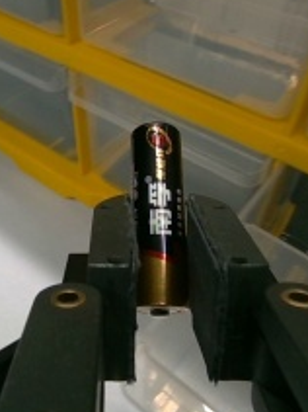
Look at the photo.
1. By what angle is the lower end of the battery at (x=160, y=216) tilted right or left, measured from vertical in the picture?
right by 3 degrees
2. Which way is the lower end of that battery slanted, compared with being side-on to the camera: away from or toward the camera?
toward
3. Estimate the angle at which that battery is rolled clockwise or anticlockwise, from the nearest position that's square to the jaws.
anticlockwise by 2 degrees
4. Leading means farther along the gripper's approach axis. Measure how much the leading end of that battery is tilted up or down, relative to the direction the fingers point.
up by 57 degrees
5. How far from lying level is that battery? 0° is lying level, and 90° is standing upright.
27 degrees
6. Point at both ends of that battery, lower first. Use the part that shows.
(x=166, y=313) and (x=155, y=122)
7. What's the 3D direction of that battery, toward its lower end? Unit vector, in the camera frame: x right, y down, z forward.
[0.05, 0.97, -0.25]
